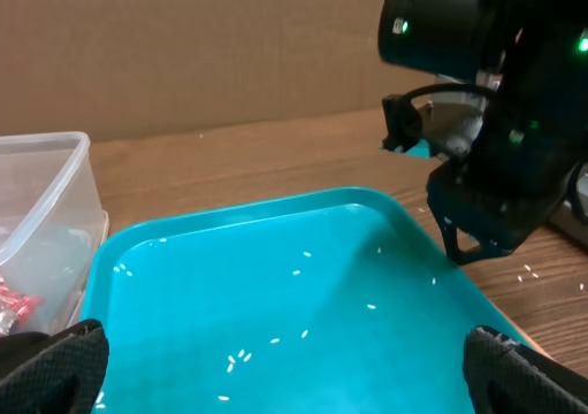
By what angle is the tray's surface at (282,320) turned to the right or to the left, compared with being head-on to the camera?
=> To the left by 2°
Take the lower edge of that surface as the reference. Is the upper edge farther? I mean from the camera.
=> Yes
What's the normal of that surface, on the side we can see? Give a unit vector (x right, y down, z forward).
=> (-0.01, -0.82, -0.58)
